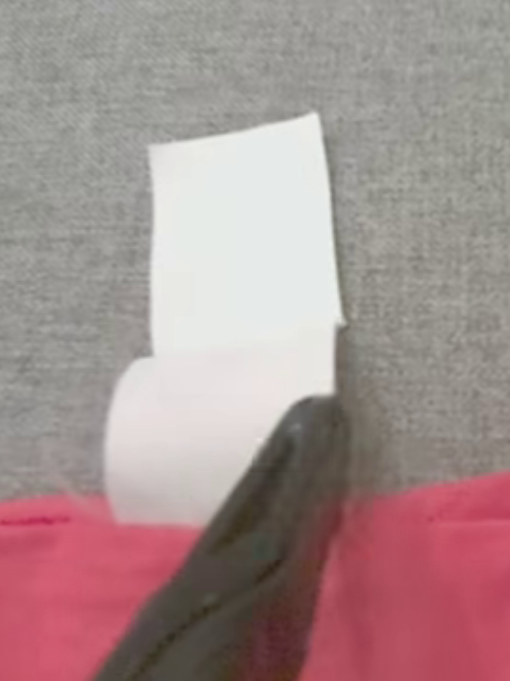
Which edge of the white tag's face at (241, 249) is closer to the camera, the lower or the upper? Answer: lower
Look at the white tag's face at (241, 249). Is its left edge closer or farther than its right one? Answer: farther
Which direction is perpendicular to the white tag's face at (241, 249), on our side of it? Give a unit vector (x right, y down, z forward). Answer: x=-0.32, y=-0.40, z=-0.86
